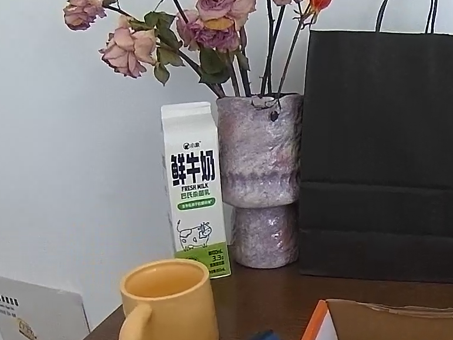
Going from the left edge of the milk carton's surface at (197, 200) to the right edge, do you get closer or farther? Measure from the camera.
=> farther
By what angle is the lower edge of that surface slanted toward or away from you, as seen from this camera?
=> away from me by 12 deg
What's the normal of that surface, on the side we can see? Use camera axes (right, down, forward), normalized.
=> [0.23, 0.14, -0.96]
